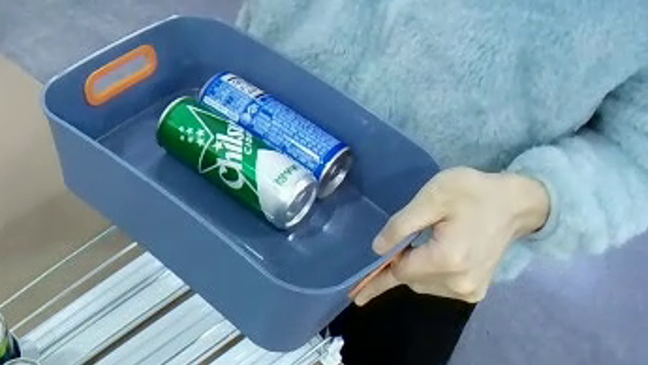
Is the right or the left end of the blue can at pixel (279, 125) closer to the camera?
The right end
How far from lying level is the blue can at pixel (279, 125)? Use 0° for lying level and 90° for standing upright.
1 degree
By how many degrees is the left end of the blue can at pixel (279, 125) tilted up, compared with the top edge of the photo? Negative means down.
34
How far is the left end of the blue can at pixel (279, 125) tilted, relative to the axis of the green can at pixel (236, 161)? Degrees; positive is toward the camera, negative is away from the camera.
0
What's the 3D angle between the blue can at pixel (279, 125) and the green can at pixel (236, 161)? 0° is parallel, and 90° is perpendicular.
0 degrees
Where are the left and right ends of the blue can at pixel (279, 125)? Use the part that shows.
(208, 80) and (348, 173)
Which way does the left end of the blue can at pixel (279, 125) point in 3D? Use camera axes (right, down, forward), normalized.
[-0.77, -0.56, 0.29]
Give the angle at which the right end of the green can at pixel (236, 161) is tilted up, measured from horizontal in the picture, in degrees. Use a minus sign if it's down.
-35
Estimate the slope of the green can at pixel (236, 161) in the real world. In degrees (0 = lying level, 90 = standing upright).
1 degree
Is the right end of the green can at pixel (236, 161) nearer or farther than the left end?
Nearer
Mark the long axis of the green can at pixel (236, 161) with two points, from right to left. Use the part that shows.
(308, 213) and (163, 113)
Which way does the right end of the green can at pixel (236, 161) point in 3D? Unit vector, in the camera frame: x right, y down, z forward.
[0.78, 0.56, -0.30]
